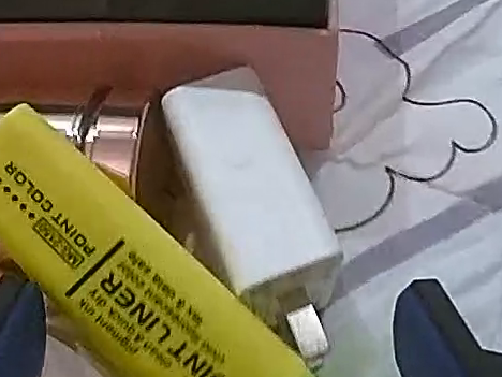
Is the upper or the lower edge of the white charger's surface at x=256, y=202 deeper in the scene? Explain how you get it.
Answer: Normal (right, down, forward): x=0.08, y=-0.41, z=-0.91
Result: the upper edge
